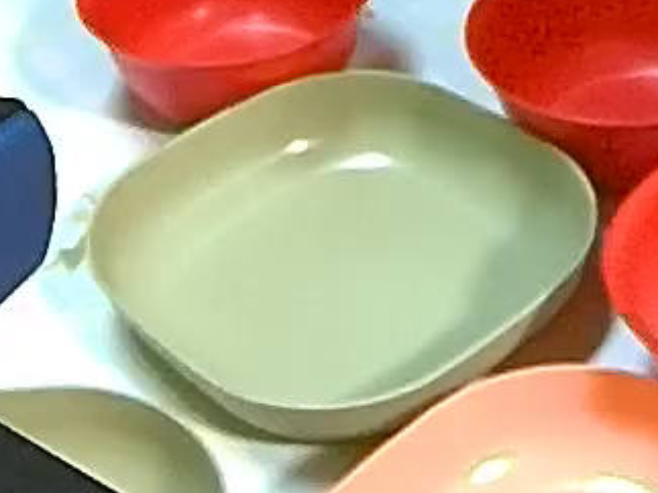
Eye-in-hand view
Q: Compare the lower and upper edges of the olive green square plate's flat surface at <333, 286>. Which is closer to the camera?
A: lower
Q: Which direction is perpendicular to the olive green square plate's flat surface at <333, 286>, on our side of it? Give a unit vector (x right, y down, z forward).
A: (-0.11, -0.70, -0.71)
